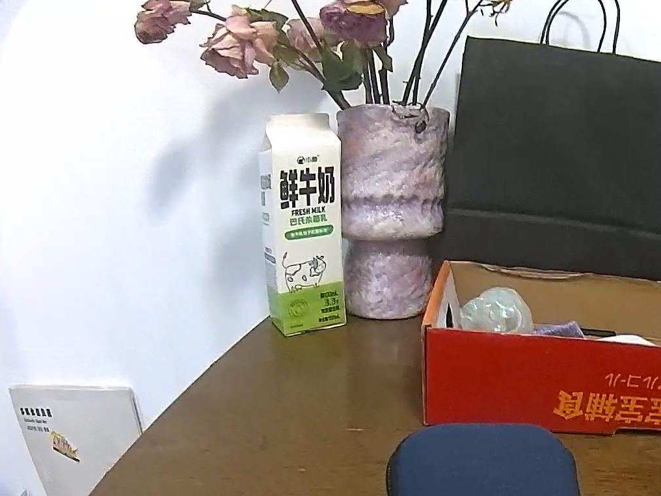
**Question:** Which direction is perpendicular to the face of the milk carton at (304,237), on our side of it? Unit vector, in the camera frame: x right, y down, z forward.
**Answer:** (0.31, 0.12, -0.94)

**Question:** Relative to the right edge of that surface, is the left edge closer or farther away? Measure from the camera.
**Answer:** Closer

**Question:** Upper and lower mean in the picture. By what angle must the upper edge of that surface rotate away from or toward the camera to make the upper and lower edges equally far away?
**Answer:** Turn it away from the camera by 6 degrees

